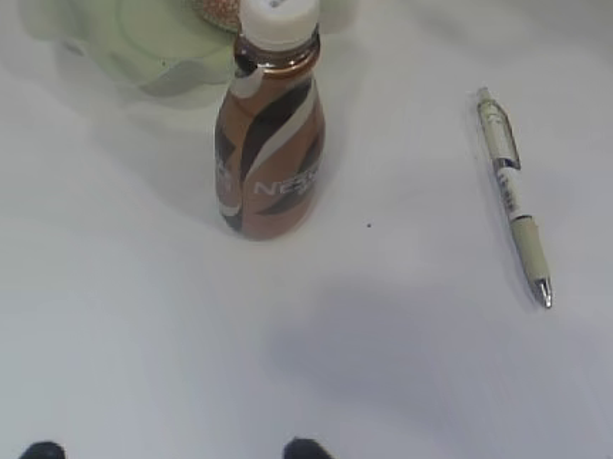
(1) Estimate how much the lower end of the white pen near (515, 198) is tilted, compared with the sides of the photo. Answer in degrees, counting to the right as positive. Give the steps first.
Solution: Ends: lower (546, 308); upper (484, 87)
Result: 16
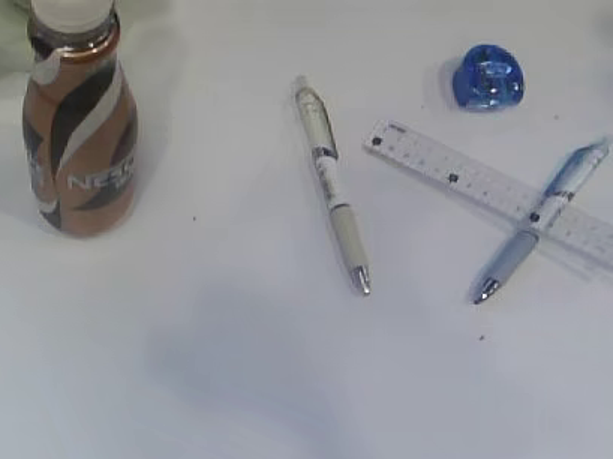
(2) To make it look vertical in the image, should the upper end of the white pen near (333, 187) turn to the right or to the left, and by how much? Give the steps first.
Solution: Ends: upper (302, 75); lower (364, 295)
Result: Turn it right by 16 degrees
